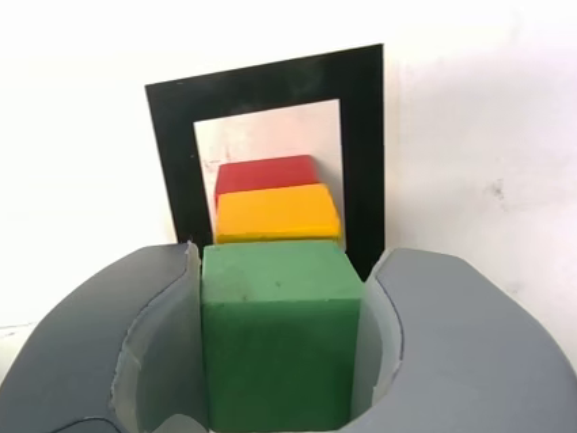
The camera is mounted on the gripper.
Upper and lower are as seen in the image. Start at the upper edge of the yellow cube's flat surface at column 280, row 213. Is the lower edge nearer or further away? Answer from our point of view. nearer
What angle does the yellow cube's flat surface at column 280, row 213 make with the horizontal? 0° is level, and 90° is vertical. 87°
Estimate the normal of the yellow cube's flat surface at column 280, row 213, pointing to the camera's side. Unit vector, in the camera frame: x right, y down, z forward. [-0.04, -0.91, -0.41]
